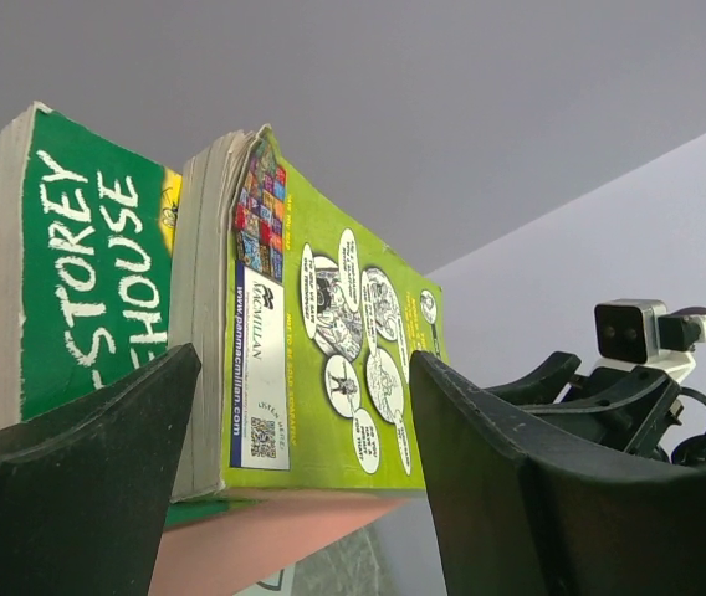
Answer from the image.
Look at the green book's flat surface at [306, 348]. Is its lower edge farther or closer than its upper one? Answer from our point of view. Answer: closer
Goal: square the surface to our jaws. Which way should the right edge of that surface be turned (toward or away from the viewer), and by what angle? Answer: turn it 56° toward the viewer
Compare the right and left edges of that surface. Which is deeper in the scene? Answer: right
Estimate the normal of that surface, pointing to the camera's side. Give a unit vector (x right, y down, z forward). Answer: (0.86, -0.26, -0.44)
